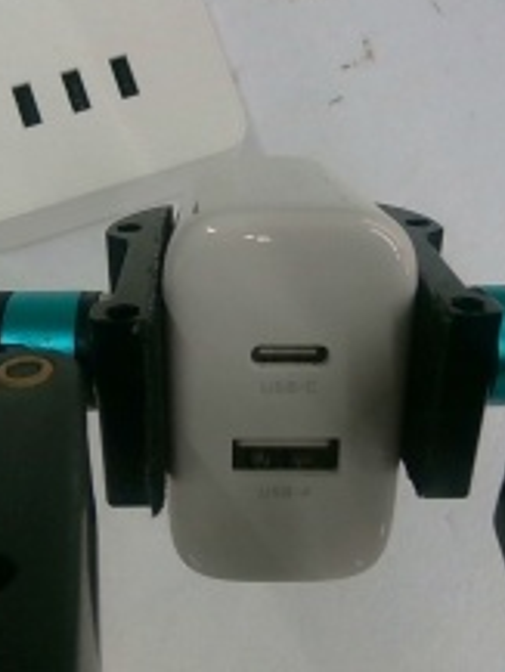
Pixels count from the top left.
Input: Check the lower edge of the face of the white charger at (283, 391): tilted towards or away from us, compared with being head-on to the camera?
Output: away from us
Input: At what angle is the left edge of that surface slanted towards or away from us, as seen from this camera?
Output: 4° towards us
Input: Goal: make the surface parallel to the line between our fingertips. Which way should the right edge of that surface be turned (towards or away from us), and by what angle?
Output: turn it 3° away from us
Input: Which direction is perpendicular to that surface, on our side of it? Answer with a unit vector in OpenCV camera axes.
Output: x=0.02, y=0.32, z=-0.95
